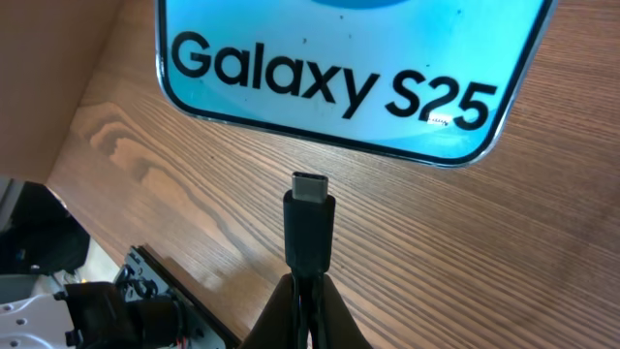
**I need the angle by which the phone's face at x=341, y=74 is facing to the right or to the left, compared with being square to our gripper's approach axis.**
To the left by 10°

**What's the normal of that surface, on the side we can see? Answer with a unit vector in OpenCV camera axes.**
[-0.17, 0.35, -0.92]

